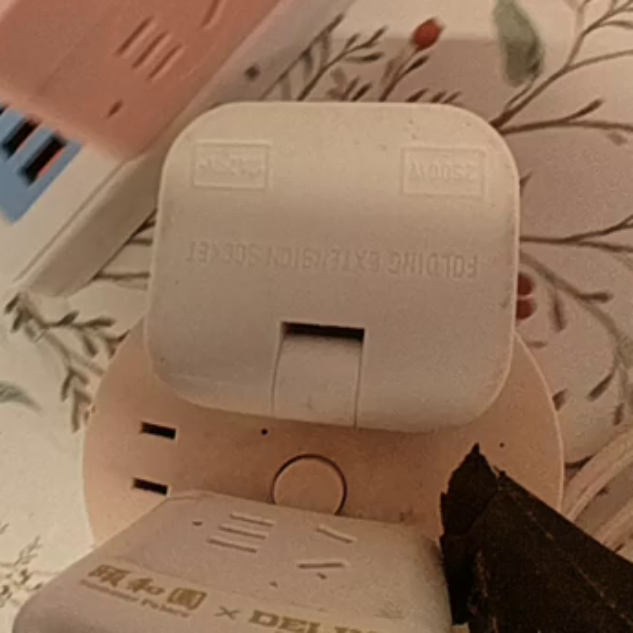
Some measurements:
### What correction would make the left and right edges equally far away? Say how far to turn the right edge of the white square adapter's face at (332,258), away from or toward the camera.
turn it 7 deg away from the camera

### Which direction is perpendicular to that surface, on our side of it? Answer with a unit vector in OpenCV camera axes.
(-0.15, 0.08, -0.99)

